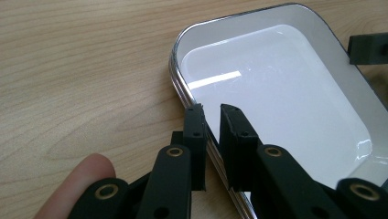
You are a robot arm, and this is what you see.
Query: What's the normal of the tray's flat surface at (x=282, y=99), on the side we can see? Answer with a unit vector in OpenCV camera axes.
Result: [0.31, -0.24, -0.92]
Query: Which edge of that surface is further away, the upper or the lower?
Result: upper
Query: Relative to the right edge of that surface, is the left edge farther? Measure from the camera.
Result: no
